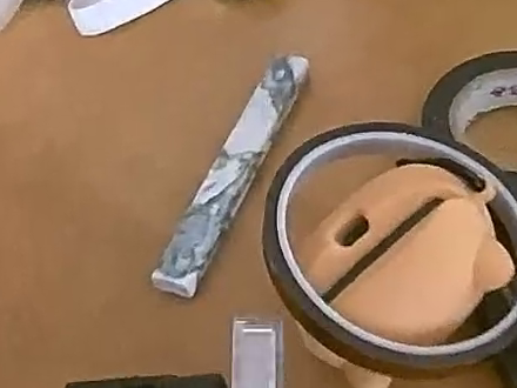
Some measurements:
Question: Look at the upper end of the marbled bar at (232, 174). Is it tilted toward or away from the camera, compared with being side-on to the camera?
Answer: away from the camera

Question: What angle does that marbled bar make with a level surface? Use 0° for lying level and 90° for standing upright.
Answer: 0°

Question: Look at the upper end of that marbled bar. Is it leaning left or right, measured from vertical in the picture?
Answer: right

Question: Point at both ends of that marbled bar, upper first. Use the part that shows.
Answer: (298, 54) and (166, 294)

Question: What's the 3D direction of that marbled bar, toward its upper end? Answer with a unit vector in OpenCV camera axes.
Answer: [0.40, -0.76, 0.51]

